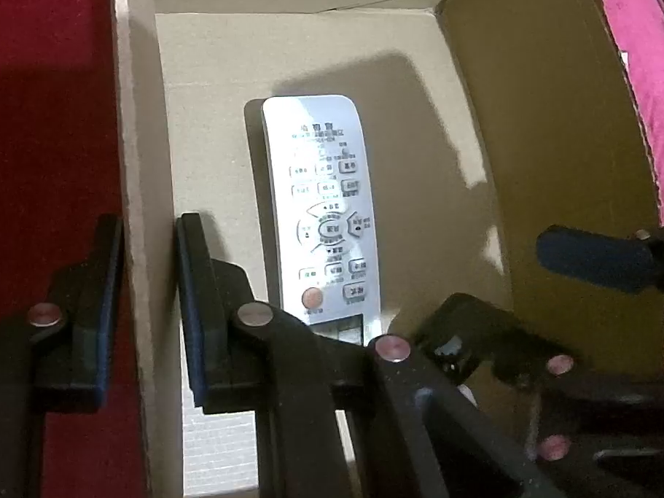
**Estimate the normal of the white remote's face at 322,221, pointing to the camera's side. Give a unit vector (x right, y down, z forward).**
(0.41, -0.01, -0.91)

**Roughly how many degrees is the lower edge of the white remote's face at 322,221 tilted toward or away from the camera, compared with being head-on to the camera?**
toward by 4°

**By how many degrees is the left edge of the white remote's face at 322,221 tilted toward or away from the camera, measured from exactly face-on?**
toward by 23°

